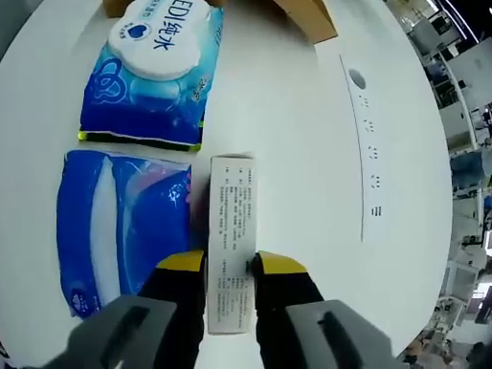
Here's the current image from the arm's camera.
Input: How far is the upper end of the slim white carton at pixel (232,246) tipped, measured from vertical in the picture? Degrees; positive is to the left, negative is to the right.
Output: -3
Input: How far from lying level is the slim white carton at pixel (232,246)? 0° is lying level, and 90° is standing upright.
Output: 12 degrees
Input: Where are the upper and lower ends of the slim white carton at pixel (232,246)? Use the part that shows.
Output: (236,154) and (226,335)
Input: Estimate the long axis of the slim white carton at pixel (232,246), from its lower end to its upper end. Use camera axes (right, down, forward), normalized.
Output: [0.03, -0.95, 0.31]
